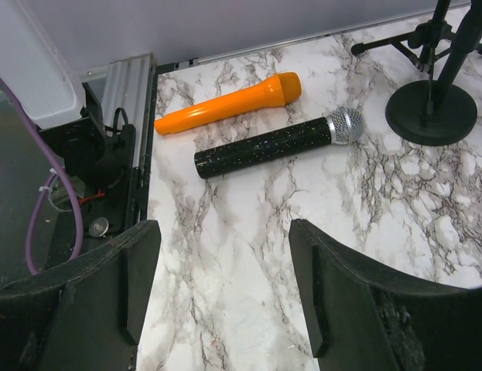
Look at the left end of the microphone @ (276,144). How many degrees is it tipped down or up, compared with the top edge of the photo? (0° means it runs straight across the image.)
down by 16 degrees
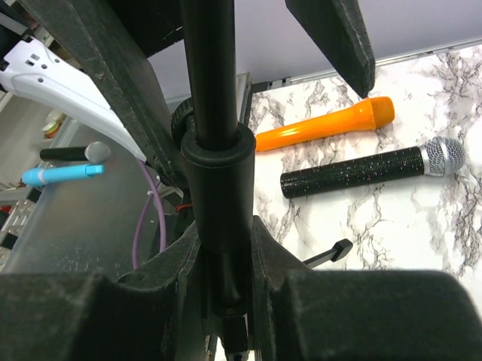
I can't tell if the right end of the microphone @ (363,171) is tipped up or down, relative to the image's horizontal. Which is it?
up
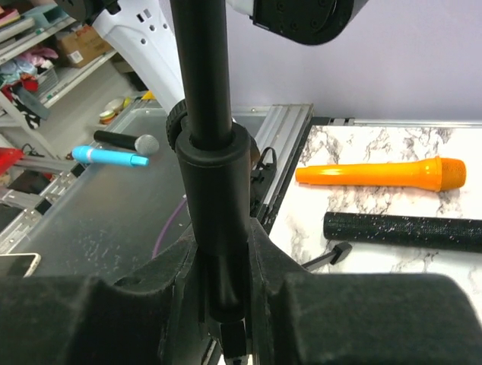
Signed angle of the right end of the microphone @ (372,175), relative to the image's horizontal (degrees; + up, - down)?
1
